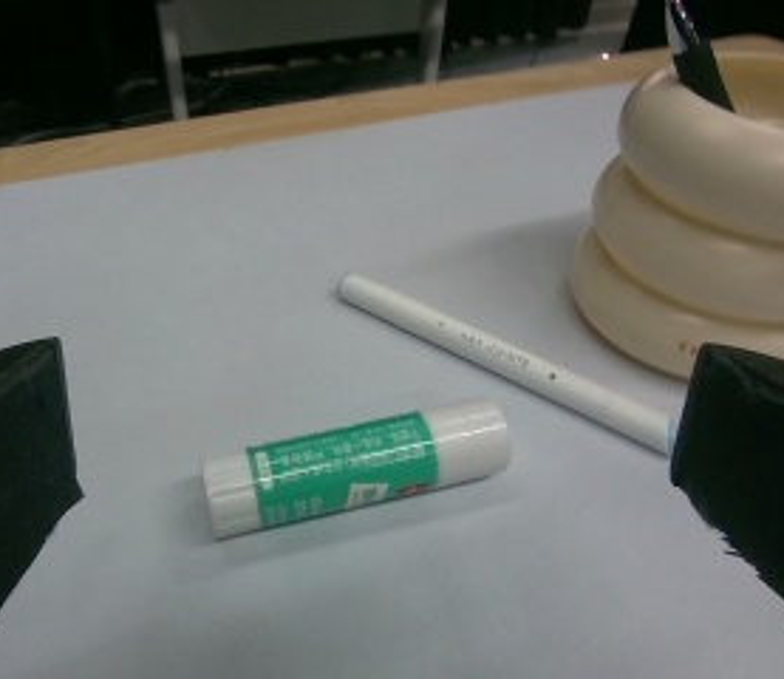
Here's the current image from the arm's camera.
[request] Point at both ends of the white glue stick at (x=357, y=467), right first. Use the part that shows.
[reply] (x=508, y=433) and (x=207, y=500)
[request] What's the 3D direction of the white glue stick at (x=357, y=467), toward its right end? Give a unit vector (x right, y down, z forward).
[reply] x=0.94, y=-0.18, z=0.30
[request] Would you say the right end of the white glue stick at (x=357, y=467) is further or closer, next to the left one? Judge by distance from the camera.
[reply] further
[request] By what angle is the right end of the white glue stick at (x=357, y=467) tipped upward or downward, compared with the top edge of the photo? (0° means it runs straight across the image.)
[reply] upward by 13 degrees
